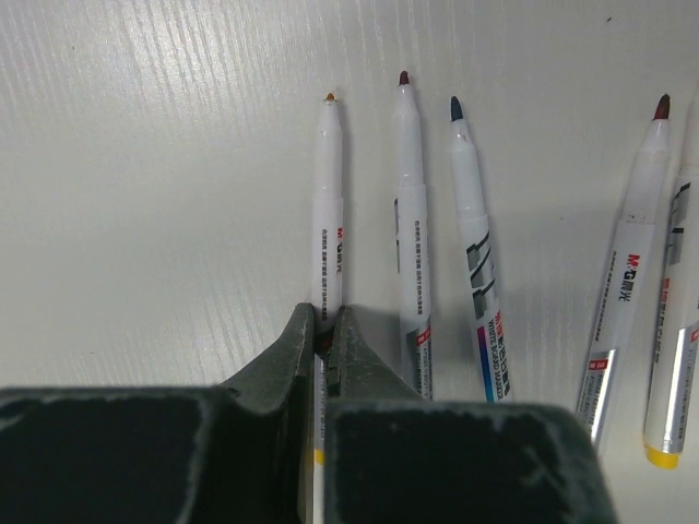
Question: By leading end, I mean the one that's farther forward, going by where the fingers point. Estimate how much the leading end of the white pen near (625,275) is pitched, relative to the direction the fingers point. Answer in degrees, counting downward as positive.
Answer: -54

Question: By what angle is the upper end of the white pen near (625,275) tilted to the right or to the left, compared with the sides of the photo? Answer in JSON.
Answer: {"direction": "right", "degrees": 13}

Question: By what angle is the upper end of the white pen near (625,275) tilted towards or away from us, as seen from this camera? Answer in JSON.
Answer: {"direction": "towards", "degrees": 13}

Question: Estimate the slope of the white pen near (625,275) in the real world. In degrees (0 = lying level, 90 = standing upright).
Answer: 2°

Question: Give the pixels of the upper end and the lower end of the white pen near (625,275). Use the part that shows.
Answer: (665,95) and (586,444)

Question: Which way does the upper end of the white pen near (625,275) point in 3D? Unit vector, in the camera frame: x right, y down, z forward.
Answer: x=0.06, y=-0.97, z=-0.24

